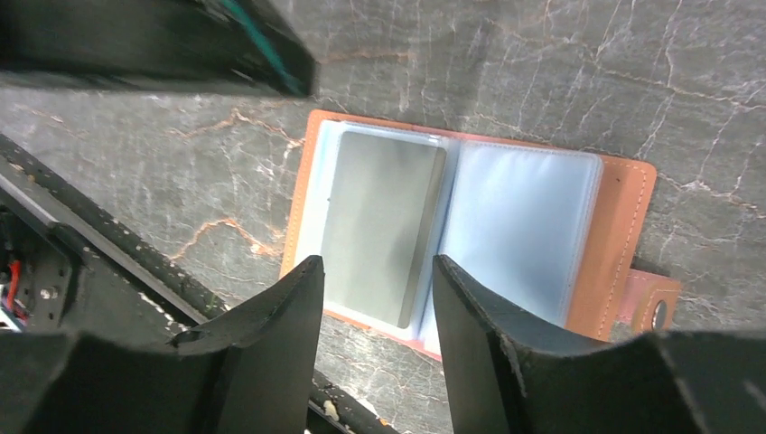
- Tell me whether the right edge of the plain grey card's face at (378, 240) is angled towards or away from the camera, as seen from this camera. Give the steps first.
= Normal (right, down, forward): [-0.26, 0.10, -0.96]
Result: Towards the camera
